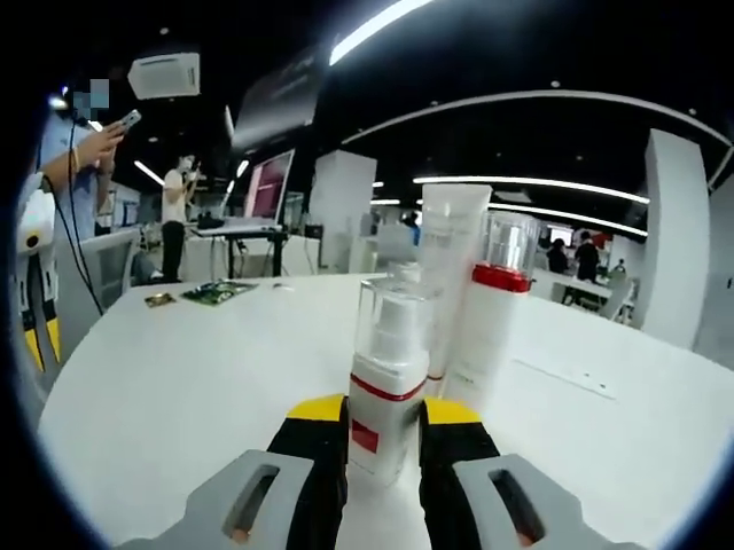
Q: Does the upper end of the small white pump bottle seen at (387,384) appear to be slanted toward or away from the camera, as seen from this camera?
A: Toward.
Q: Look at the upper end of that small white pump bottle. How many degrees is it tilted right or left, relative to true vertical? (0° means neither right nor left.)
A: 1° left.
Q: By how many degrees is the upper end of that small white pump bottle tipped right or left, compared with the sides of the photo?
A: 8° right.
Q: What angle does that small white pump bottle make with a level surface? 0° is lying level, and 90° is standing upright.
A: 84°.
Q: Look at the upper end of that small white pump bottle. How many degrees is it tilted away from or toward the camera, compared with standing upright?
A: 5° away.
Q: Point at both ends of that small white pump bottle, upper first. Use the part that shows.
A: (400,279) and (372,487)
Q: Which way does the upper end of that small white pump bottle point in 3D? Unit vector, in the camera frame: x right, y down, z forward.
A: (0.10, -0.99, -0.09)
